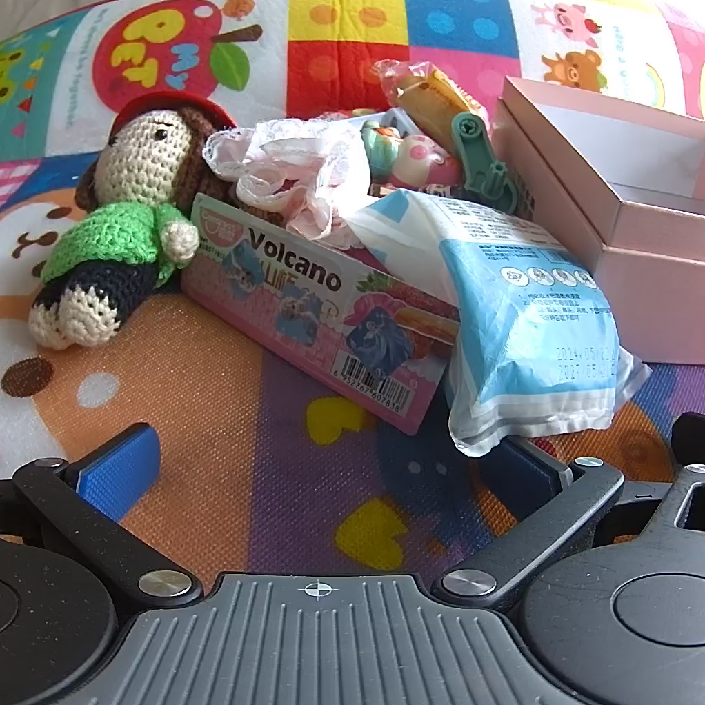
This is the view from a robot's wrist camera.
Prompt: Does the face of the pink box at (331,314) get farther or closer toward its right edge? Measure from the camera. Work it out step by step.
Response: Normal (right, down, forward): x=-0.56, y=0.20, z=-0.81
Result: Closer.

